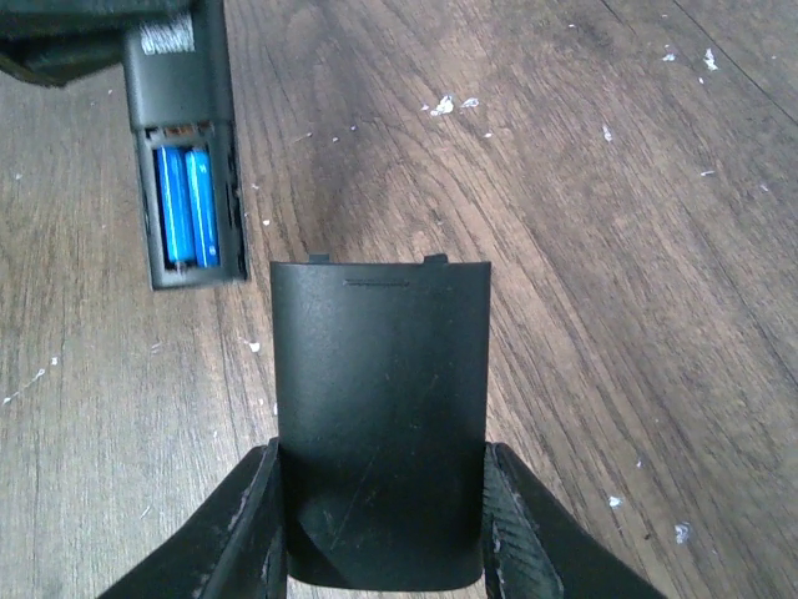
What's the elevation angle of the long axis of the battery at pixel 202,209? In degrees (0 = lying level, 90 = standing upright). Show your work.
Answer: Ends: lower 209,266; upper 195,149
Axis, upper to lower (right, down, forward): (0.10, 0.99, 0.06)
Up: (-0.16, -0.39, -0.91)
Result: 27 degrees
